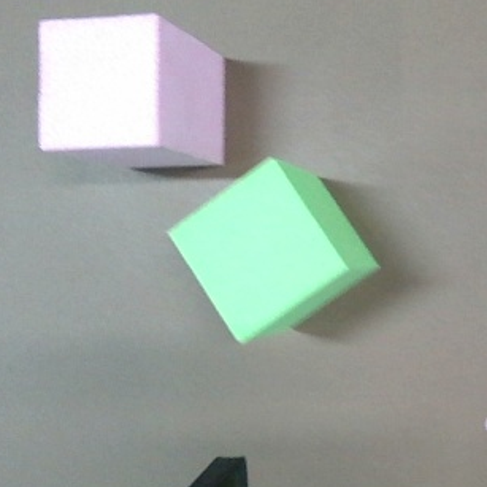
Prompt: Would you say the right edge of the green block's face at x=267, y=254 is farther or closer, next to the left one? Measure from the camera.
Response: Closer.

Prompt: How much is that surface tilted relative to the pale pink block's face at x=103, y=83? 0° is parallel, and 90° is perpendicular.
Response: 1°.

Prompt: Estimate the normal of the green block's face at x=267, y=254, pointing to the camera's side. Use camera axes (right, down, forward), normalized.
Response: (-0.42, -0.03, -0.91)

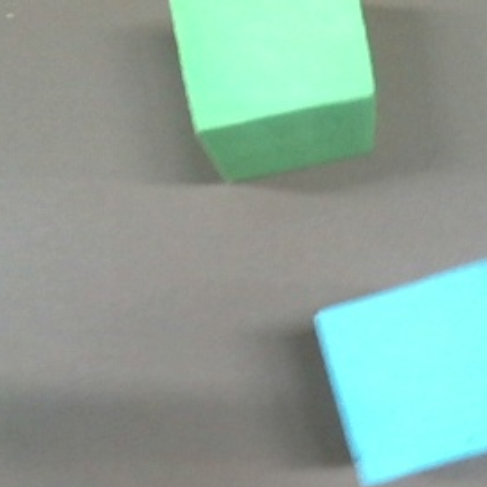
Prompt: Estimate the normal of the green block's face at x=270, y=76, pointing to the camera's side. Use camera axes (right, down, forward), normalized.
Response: (-0.13, 0.02, -0.99)

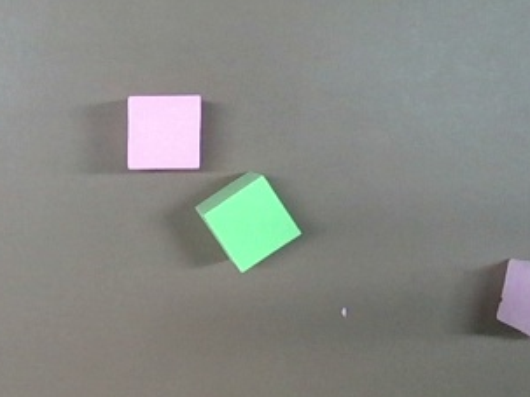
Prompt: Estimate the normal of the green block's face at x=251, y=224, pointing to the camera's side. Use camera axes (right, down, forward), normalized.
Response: (0.22, 0.09, -0.97)

